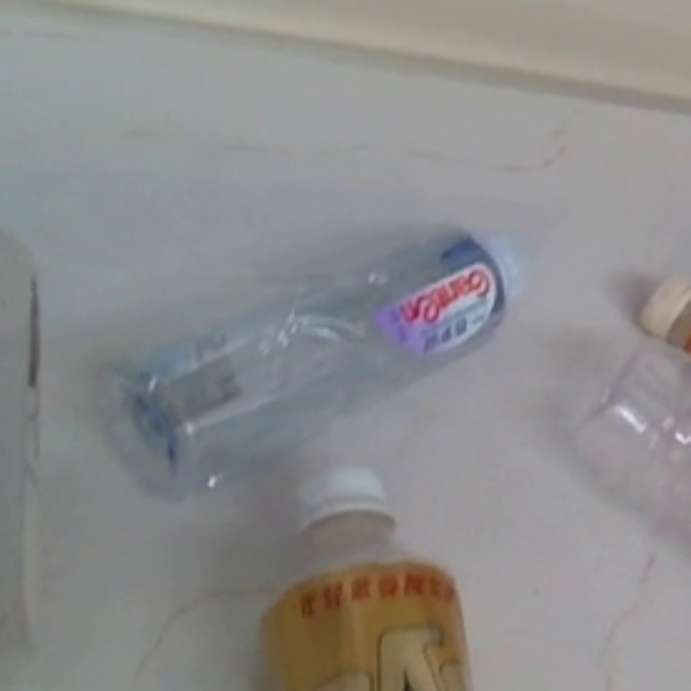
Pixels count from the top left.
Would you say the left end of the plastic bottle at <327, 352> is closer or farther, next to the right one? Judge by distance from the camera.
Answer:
Closer
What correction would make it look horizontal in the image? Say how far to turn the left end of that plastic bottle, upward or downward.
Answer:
Turn it 26° up
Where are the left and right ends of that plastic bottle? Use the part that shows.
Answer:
<122, 454> and <515, 259>
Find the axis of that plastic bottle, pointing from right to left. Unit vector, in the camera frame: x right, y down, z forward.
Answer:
[-0.79, 0.41, -0.45]
